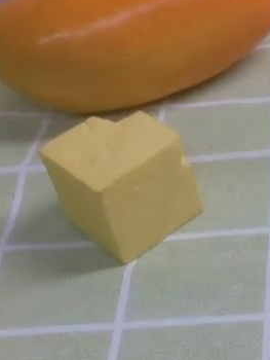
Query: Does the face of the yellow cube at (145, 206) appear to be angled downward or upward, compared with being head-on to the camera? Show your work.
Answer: Normal (right, down, forward): [0.55, 0.38, -0.75]
Result: down
